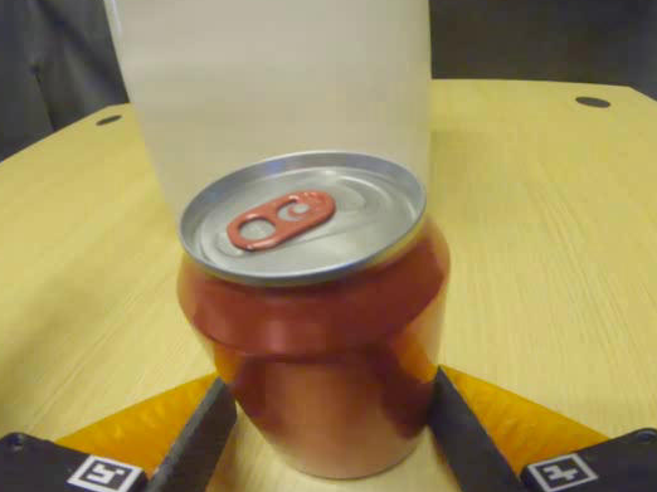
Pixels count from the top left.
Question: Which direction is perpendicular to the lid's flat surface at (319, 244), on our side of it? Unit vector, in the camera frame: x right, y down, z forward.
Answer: (-0.14, -0.73, -0.67)

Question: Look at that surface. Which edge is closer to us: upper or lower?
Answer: The lower edge

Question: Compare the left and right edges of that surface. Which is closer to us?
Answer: The right edge

